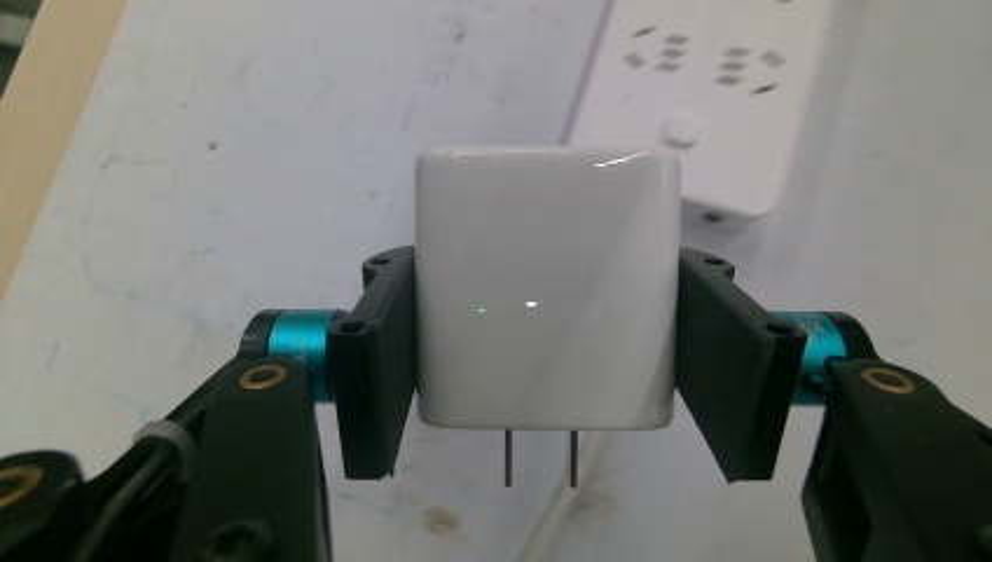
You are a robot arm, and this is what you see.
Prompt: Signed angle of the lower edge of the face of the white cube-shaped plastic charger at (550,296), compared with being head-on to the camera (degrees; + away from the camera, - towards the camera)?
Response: 7

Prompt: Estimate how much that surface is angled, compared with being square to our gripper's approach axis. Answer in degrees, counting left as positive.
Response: 4

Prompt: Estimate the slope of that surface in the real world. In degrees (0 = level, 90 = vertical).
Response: 15°

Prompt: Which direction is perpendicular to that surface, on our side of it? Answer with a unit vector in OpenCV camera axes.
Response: (-0.07, 0.10, -0.99)

